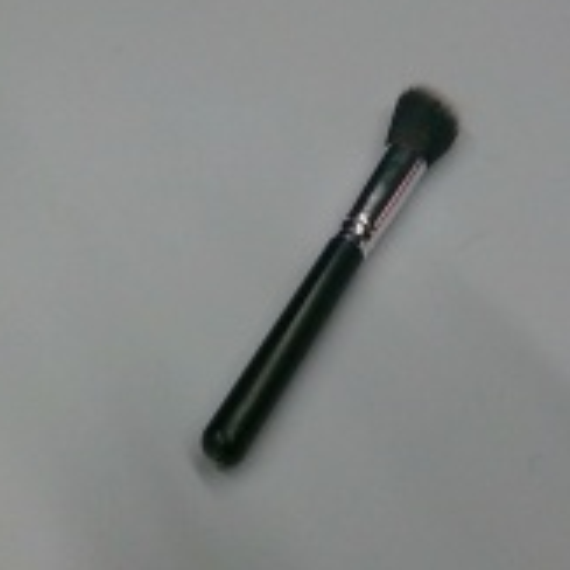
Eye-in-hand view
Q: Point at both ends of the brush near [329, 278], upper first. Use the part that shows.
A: [441, 100] and [212, 462]
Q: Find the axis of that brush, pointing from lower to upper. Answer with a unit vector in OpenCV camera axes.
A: (0.48, -0.70, 0.52)
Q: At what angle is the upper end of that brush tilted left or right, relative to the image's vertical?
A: 32 deg right
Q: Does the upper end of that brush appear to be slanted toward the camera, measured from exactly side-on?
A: no
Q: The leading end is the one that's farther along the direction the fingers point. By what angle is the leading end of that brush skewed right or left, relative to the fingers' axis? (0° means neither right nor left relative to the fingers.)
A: 35 deg right
